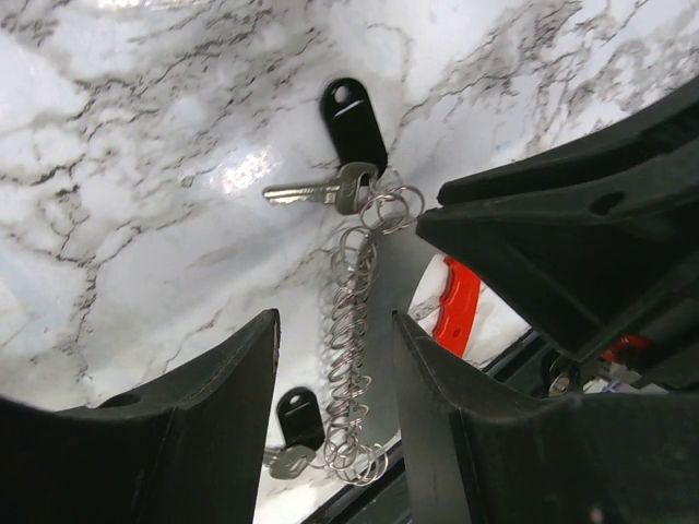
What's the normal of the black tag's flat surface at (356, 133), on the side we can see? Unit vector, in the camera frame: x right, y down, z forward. x=0.51, y=0.39, z=-0.76
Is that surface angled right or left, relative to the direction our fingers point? Right.
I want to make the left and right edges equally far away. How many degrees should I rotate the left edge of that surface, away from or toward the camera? Turn it 32° away from the camera.
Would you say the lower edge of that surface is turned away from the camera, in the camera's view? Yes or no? Yes.
